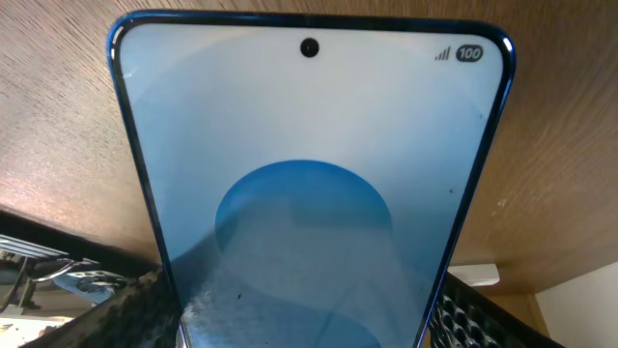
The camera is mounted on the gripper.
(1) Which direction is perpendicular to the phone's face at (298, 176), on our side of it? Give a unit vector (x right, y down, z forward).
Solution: [-0.03, 0.46, -0.89]
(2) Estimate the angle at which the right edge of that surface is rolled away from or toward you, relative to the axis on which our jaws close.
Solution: 1° toward me
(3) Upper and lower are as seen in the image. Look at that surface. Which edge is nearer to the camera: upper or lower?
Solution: the upper edge
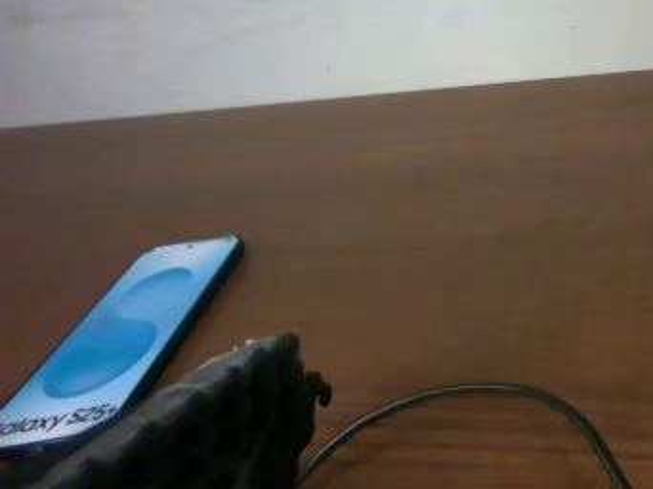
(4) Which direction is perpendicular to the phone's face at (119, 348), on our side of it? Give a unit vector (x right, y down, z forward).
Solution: [-0.37, -0.78, -0.51]
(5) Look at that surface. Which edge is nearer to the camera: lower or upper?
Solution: the lower edge
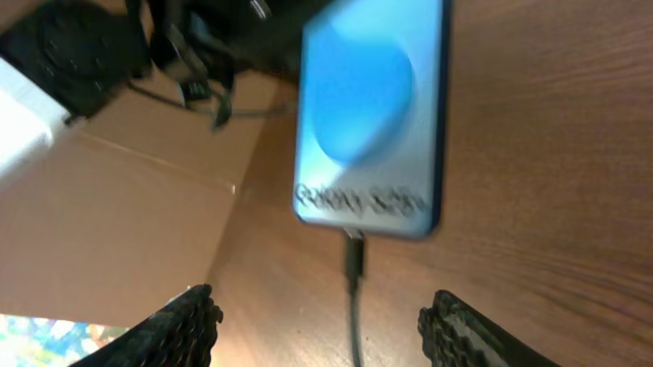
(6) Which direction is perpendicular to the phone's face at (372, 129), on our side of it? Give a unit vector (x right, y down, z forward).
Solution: [-0.69, -0.06, -0.72]
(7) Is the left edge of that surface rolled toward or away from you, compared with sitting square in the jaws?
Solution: away from me
